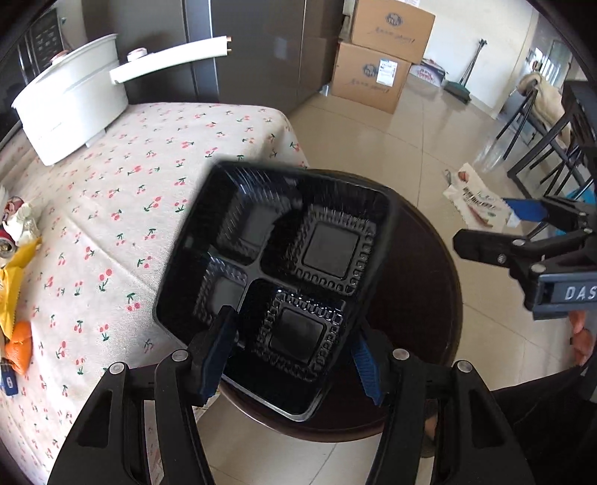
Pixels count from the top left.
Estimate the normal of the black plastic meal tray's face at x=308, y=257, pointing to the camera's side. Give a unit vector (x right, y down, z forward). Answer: [-0.30, -0.18, -0.94]
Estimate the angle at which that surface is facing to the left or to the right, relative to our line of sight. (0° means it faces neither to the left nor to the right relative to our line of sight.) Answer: 15° left
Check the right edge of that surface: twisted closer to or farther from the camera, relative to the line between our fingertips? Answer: closer
